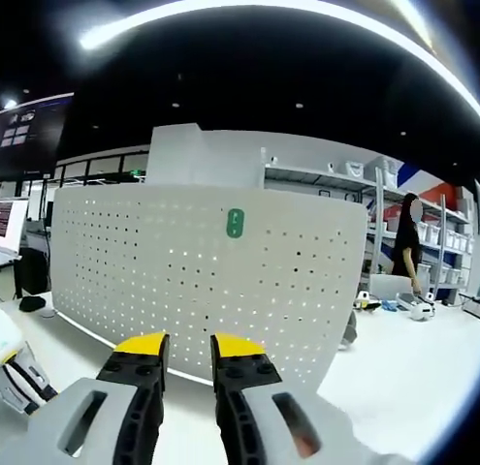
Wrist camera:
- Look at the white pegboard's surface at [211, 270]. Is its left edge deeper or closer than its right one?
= Deeper
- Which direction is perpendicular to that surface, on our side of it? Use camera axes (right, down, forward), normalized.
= x=-0.12, y=0.00, z=-0.99
